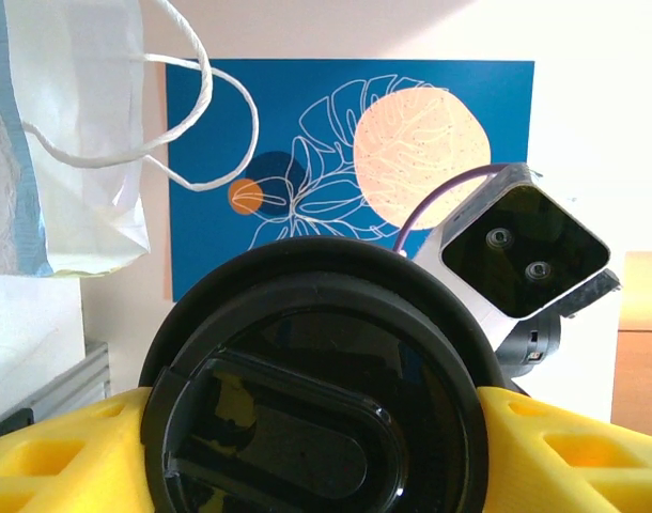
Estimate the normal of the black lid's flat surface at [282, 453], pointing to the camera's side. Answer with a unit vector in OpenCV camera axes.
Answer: [0.03, -0.01, -1.00]
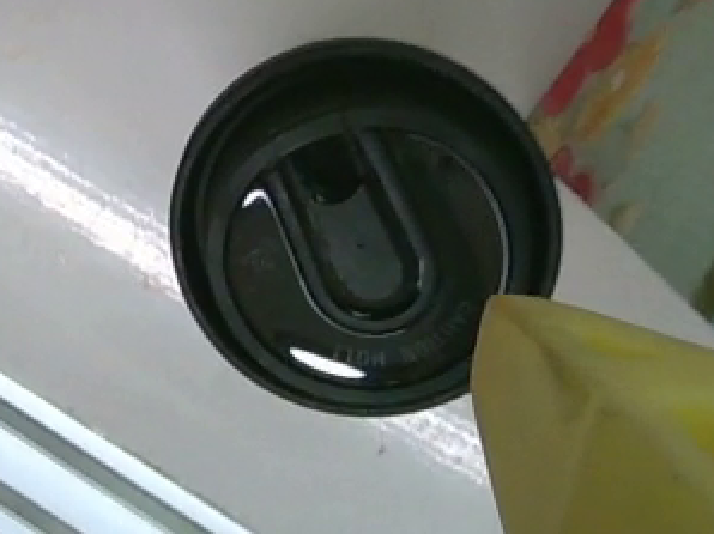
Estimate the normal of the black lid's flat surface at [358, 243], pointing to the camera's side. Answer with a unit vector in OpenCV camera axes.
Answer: [0.07, 0.39, -0.92]
